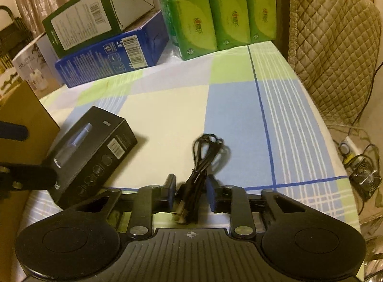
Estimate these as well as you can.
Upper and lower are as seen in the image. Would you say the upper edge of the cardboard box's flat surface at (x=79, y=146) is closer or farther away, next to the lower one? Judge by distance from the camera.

Farther away.

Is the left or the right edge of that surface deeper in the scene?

The left edge.

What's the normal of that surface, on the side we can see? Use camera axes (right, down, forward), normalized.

(-0.17, -0.60, -0.78)

